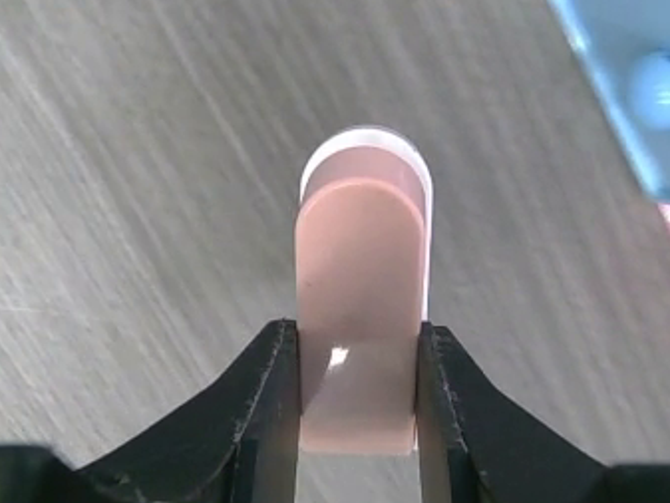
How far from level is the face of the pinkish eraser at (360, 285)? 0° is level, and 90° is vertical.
23 degrees
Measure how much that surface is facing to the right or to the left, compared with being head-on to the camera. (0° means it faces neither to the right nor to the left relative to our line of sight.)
5 degrees to the left
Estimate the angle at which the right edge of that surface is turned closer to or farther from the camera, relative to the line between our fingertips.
3 degrees closer to the camera
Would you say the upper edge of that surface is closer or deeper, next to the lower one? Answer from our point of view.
closer
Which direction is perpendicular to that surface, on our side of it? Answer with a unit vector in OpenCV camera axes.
x=-0.10, y=0.45, z=-0.89
